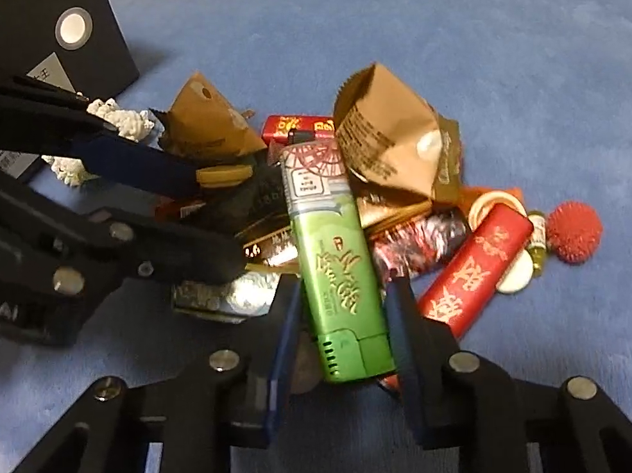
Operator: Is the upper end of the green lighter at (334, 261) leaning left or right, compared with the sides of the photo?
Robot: Left.
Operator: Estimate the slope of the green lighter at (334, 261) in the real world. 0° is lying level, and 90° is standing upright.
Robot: 14°.
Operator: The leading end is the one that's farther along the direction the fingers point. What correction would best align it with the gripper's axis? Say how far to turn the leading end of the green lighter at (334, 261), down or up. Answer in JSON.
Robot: {"turn": "down", "degrees": 49}
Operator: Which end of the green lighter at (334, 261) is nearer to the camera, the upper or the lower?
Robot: The lower end.
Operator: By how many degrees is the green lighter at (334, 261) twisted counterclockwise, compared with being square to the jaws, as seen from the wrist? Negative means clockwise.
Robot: 16
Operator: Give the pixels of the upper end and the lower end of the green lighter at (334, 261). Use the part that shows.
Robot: (309, 142) and (360, 380)
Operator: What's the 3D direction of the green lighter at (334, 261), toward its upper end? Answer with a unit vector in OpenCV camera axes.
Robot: (-0.18, -0.93, 0.32)
